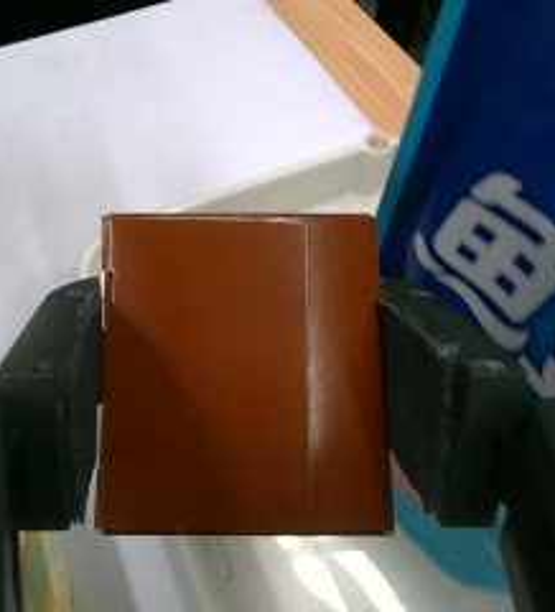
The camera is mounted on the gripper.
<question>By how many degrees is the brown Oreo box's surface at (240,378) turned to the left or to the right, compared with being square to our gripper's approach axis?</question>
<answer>0°.</answer>
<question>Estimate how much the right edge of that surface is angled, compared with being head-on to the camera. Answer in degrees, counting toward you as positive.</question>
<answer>-4</answer>
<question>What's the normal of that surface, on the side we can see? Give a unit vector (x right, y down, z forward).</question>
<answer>x=0.14, y=-0.09, z=-0.99</answer>
